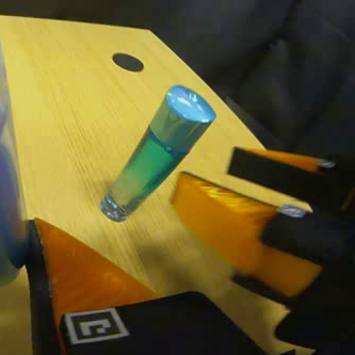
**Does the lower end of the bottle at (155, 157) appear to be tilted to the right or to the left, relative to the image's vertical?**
To the left.

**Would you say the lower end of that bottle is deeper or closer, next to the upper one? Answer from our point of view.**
Deeper.

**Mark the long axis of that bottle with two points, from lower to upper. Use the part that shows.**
(107, 217) and (197, 93)

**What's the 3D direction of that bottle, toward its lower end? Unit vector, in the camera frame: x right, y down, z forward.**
(-0.45, 0.57, 0.69)

